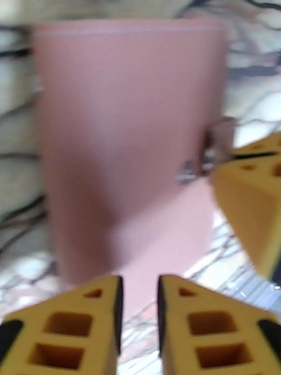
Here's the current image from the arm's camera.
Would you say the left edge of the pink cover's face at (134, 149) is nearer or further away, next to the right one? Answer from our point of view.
Nearer

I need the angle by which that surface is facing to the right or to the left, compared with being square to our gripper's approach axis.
Right by 41°

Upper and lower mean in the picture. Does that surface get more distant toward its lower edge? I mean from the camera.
Yep

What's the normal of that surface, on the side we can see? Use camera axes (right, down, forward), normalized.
x=0.68, y=0.36, z=-0.64

